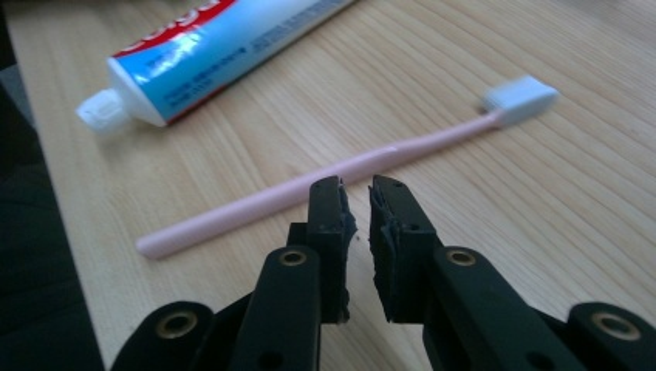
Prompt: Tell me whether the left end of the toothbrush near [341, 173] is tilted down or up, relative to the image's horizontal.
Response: down

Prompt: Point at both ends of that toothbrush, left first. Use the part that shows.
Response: [137, 249] and [557, 92]

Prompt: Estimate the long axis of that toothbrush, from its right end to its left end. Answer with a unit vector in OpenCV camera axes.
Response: x=-0.94, y=0.35, z=-0.02

